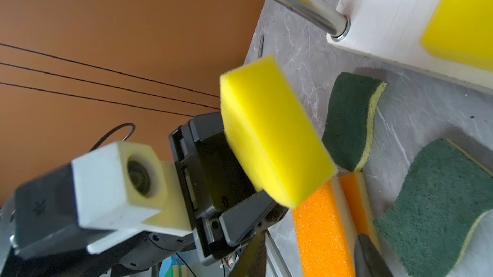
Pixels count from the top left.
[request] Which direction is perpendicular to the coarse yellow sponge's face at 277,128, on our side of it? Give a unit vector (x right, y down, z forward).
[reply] (0.08, -0.17, -0.98)
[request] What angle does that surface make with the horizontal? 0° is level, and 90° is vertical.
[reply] 68 degrees
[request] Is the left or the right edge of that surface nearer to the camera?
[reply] left
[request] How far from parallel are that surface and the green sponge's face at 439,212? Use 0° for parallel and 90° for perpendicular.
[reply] 68 degrees
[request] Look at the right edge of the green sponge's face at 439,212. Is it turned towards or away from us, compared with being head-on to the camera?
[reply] towards
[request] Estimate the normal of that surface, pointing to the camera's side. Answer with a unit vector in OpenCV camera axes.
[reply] (-0.89, -0.14, -0.43)
